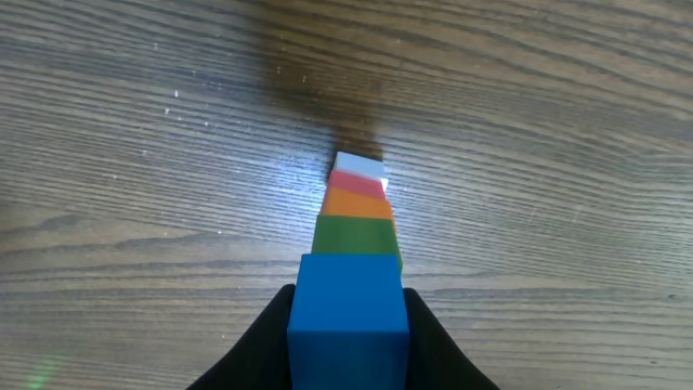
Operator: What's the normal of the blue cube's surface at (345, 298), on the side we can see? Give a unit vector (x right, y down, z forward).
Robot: (0.02, -0.85, -0.52)
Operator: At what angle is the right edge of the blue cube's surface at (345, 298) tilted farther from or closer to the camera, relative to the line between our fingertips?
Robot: Farther by 4 degrees.
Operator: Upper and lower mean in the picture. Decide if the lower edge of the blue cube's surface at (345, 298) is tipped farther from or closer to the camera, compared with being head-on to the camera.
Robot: Closer.
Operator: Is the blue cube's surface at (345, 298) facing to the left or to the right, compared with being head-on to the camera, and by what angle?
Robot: Right by 2 degrees.
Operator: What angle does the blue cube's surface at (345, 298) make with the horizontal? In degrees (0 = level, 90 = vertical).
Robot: 82 degrees.
